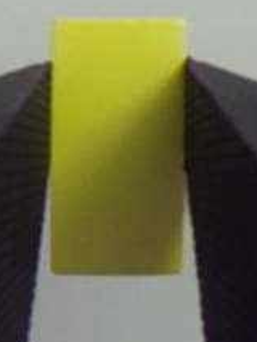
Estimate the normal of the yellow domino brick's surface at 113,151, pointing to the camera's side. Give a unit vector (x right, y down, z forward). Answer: [0.05, 0.21, -0.98]
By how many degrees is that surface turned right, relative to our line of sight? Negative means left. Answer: 2
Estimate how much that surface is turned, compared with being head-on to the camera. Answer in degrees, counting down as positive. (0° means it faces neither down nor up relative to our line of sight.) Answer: 11
